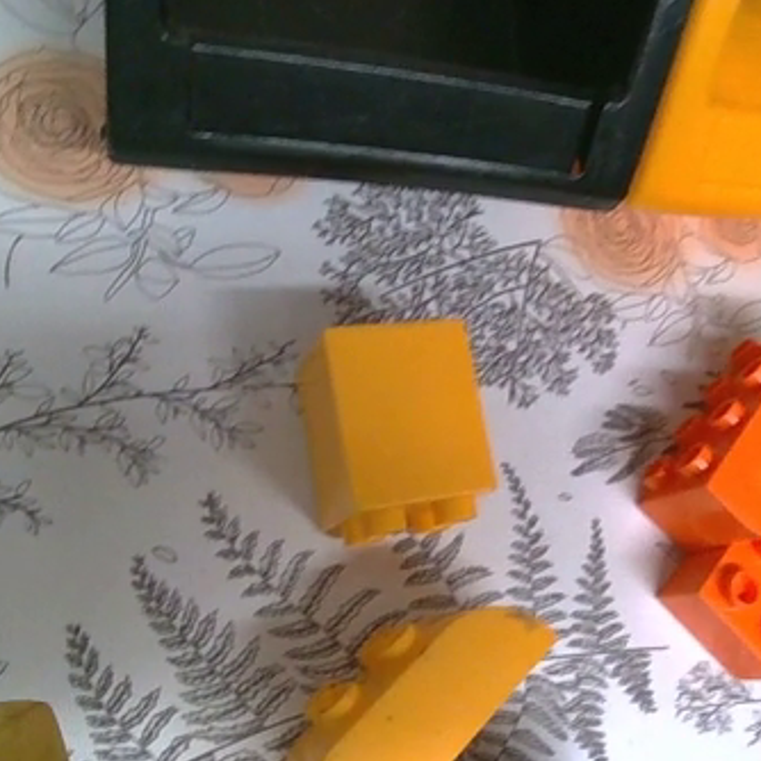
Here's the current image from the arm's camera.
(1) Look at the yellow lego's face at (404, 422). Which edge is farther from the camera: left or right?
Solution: right
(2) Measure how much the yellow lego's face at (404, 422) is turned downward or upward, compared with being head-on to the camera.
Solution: 15 degrees up
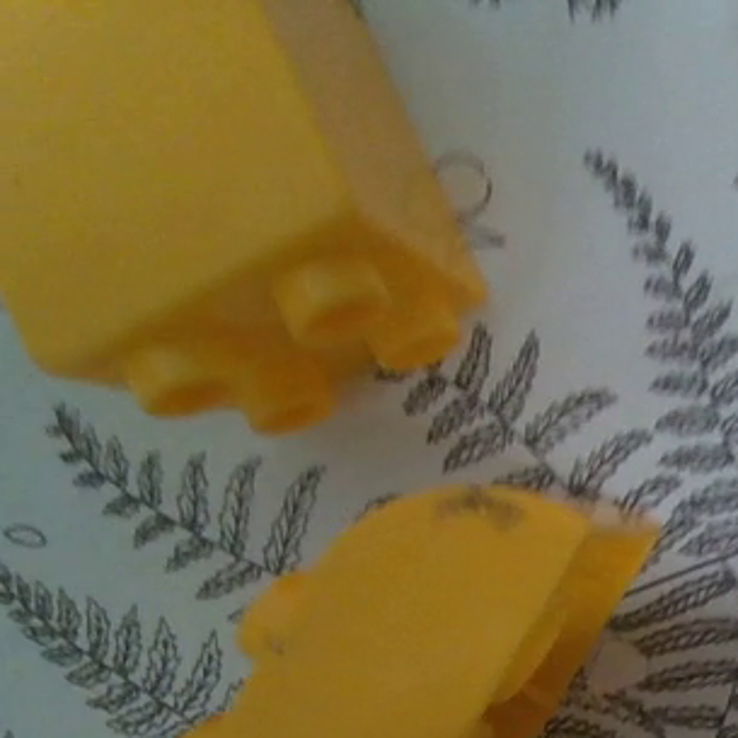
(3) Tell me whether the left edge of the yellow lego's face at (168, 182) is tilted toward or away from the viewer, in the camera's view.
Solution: away
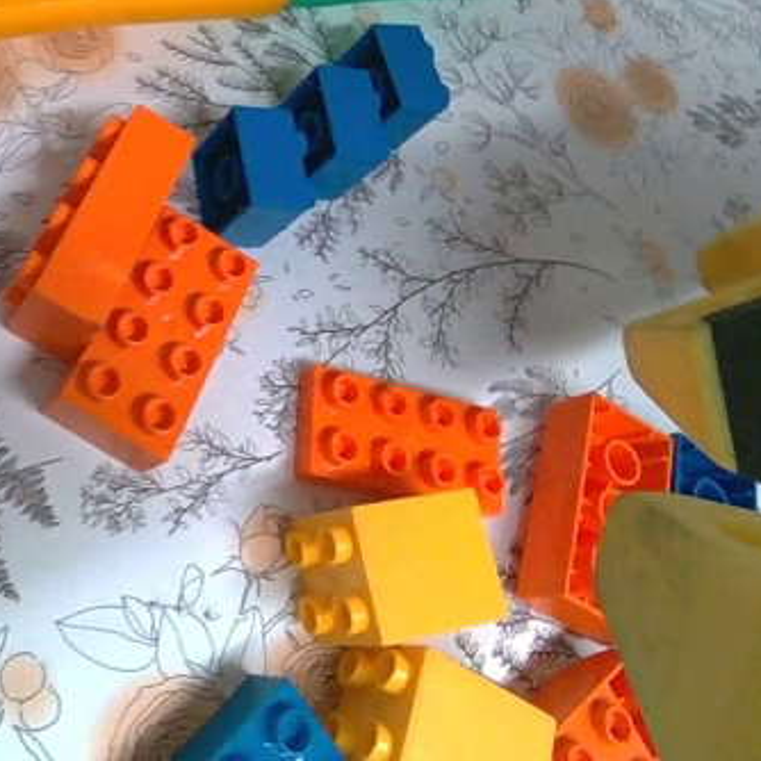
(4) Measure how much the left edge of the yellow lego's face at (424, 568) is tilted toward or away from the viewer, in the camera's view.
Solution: 35 degrees toward
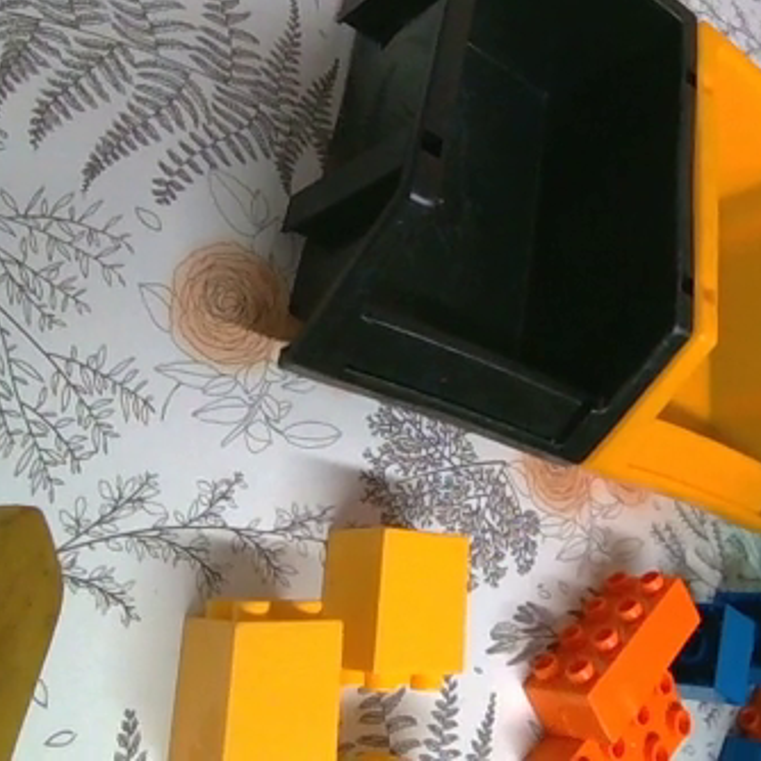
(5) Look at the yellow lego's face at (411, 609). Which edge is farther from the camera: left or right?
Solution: right
